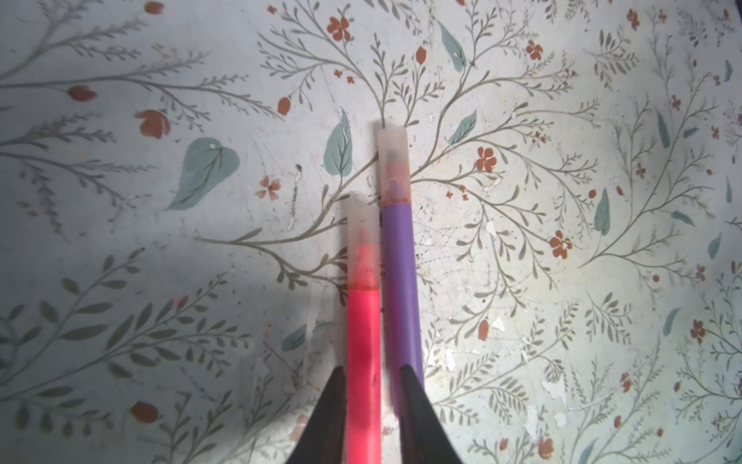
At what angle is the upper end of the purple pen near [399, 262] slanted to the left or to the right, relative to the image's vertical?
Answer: 4° left.
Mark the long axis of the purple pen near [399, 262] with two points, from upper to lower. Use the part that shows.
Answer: [391, 126] and [409, 414]
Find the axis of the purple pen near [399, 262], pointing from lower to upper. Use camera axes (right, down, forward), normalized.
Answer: [-0.06, -1.00, 0.07]
